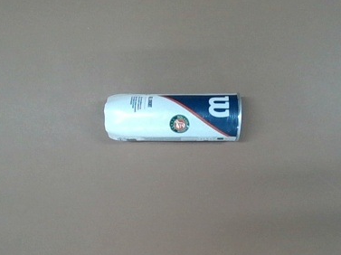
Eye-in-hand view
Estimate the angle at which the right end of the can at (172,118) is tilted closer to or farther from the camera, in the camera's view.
Closer to the camera by 4 degrees.
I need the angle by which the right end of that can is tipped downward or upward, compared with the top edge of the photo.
Downward by 1 degree.
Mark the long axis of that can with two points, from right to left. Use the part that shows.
(241,120) and (104,117)
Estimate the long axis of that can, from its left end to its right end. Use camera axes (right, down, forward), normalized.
(1.00, 0.03, -0.07)
